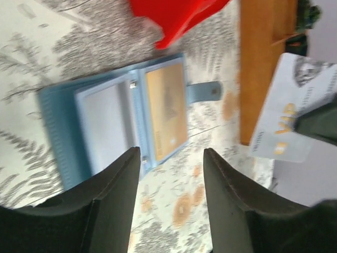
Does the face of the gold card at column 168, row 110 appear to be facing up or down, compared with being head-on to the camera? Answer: Down.
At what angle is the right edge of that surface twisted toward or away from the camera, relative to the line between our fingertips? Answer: 54° away.
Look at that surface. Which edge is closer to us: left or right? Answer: Left.
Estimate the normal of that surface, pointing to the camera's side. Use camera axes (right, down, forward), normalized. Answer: [0.80, 0.15, -0.58]
